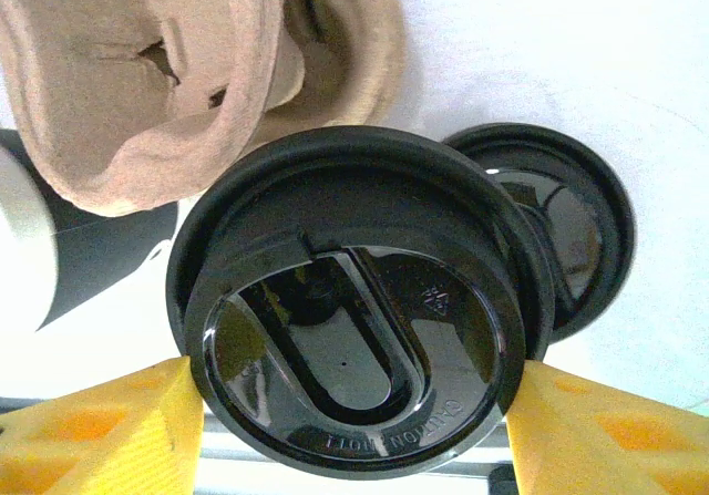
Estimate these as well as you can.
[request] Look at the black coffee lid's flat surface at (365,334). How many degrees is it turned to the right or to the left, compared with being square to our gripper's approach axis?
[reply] left by 2 deg
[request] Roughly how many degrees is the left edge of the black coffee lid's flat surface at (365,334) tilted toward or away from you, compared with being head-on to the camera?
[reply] away by 1 deg
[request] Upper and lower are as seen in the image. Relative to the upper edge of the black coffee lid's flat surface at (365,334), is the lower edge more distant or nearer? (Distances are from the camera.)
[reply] more distant
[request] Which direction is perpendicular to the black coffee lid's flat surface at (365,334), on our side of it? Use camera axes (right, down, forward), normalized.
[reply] (-0.03, 0.45, -0.89)
